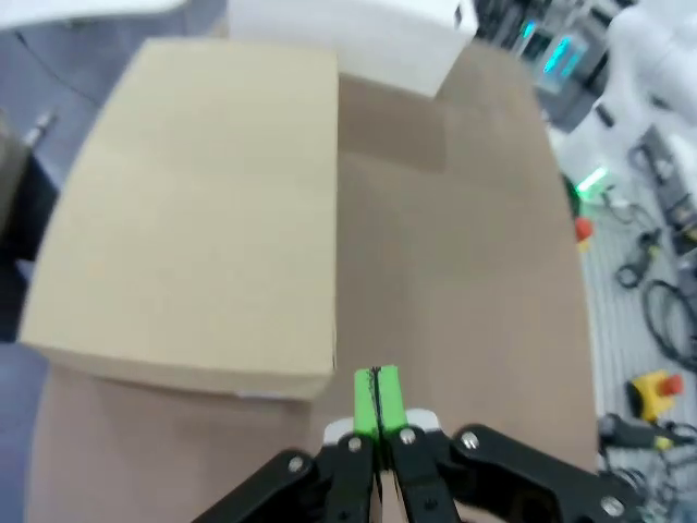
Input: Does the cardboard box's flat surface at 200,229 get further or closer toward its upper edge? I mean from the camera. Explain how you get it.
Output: Normal (right, down, forward): (0.22, -0.45, -0.87)
Result: further
